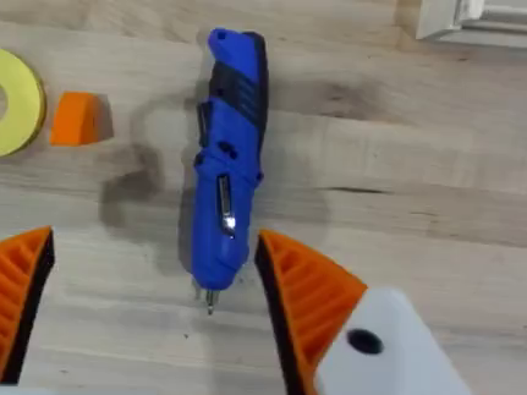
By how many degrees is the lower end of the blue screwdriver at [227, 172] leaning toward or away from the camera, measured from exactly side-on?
2° away from the camera.
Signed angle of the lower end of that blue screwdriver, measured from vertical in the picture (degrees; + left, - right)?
8
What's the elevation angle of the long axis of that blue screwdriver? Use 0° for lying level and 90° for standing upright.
2°.
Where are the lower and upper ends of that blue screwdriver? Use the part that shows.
[209, 306] and [246, 29]
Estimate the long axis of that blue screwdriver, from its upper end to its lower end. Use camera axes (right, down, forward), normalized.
x=-0.13, y=0.99, z=0.07
